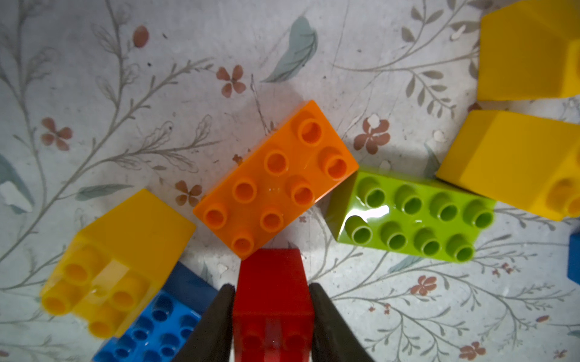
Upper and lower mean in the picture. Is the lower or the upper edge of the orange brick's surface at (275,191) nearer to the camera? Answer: upper
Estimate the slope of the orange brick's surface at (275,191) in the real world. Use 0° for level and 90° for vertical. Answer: 2°
